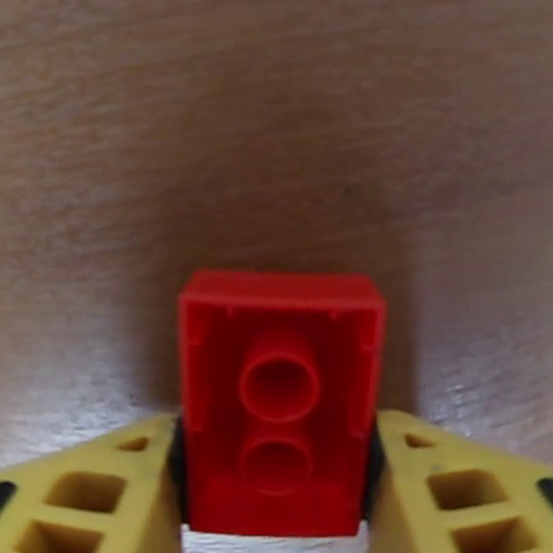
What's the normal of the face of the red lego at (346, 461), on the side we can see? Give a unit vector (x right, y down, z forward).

[0.02, 0.12, -0.99]

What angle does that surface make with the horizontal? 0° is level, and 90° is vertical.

7°.

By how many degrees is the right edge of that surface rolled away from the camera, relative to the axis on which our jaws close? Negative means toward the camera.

2

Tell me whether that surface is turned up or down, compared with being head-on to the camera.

Down.

